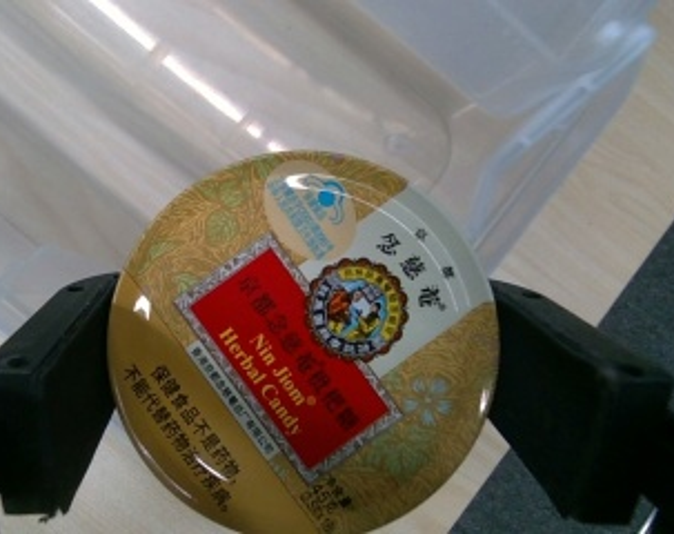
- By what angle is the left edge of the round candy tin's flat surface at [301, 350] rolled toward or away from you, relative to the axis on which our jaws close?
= 0°
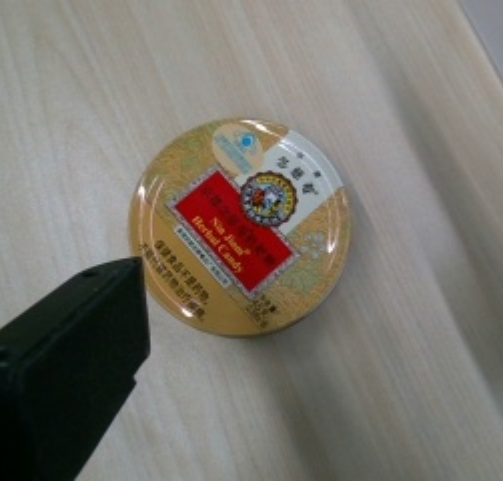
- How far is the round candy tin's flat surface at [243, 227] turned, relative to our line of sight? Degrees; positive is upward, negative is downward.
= 12
